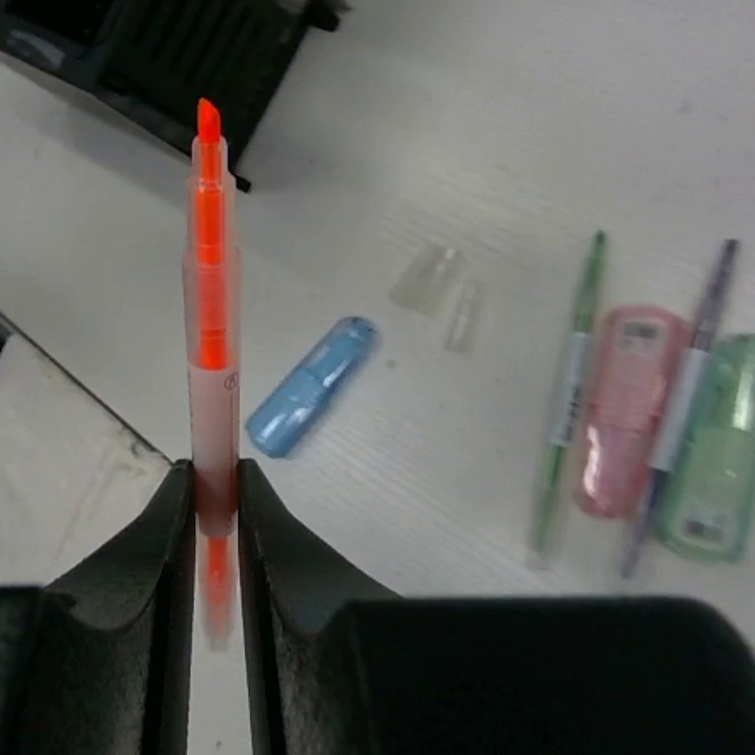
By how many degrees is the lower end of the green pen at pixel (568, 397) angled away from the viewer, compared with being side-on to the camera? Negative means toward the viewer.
-3
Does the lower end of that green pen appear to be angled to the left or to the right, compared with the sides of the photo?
left
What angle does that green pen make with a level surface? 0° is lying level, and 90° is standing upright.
1 deg
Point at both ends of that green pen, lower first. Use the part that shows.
(535, 558) and (601, 231)
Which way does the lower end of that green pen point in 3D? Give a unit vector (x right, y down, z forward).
x=-0.19, y=0.98, z=-0.04
